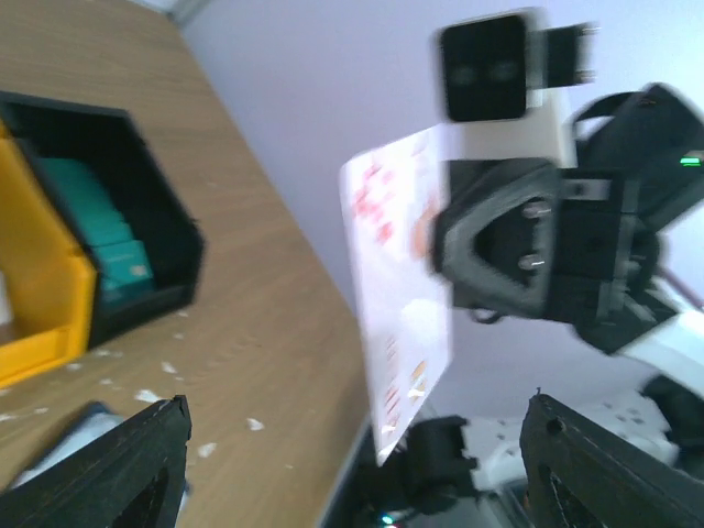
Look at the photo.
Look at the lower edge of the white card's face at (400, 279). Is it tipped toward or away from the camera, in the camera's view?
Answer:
Away.
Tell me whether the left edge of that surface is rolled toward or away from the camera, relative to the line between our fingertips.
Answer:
Toward.
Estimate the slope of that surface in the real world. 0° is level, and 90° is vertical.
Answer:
35°.
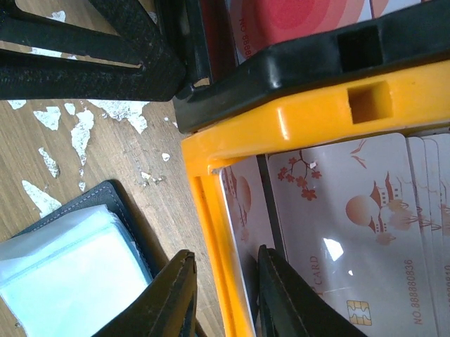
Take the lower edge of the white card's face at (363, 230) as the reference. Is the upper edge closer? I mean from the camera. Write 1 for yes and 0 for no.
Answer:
1
